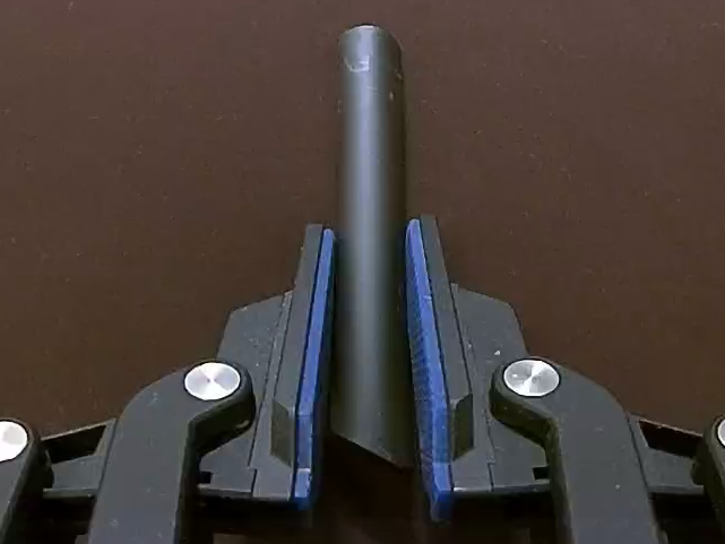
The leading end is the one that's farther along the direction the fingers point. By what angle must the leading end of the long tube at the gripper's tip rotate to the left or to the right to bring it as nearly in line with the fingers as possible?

Turn it 1 deg to the left

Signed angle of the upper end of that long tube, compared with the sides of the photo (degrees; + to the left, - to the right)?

0

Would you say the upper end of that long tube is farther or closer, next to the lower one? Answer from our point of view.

Farther

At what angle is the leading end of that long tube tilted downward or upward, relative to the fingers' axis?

31 deg upward

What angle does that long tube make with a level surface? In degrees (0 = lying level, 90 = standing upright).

3 deg

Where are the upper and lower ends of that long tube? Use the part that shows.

(372, 25) and (369, 468)

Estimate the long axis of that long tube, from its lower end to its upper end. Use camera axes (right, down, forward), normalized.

[0.01, -0.89, 0.46]

